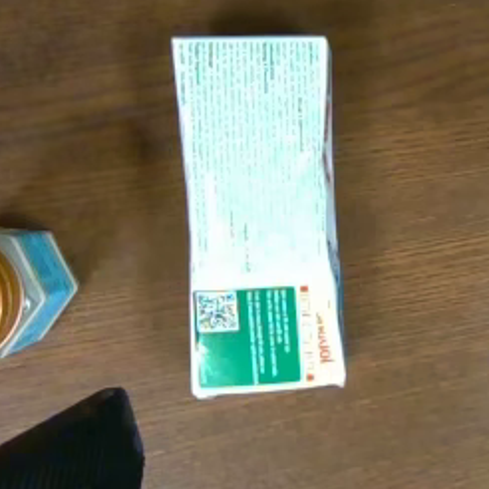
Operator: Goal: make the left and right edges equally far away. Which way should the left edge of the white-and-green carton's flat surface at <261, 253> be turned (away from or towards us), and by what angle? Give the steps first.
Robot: Normal (right, down, forward): [-0.15, 0.09, -0.99]
Result: turn it towards us by 7°
